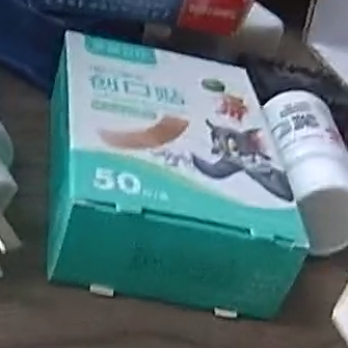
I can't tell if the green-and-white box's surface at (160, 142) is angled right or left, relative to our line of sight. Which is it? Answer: right
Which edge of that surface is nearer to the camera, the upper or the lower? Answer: lower
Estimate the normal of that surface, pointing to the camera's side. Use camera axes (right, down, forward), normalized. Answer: x=0.29, y=-0.79, z=-0.54
